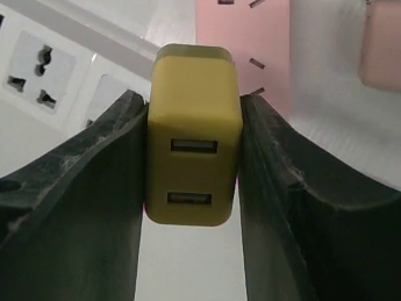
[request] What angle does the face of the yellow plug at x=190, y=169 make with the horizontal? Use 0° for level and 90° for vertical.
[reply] 20 deg
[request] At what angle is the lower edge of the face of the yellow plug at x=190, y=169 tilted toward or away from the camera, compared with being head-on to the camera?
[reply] 37 deg away from the camera
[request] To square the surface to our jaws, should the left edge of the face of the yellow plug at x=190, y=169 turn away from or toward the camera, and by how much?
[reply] 0 deg
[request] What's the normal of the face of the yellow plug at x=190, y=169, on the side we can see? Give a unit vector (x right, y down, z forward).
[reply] [0.01, 0.58, -0.82]
